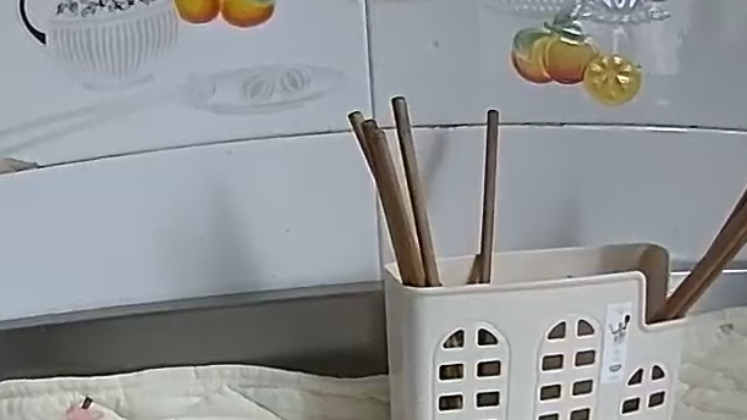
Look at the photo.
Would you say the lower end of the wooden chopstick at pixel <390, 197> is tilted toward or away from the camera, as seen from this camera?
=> Away
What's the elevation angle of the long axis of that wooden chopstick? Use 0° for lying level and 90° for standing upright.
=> 67°
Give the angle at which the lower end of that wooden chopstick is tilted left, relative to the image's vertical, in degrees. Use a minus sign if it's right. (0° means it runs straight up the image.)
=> -17
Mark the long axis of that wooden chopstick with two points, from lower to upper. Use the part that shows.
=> <416, 287> and <362, 108>
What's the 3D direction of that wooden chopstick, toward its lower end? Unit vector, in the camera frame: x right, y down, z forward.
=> (0.26, 0.84, 0.48)
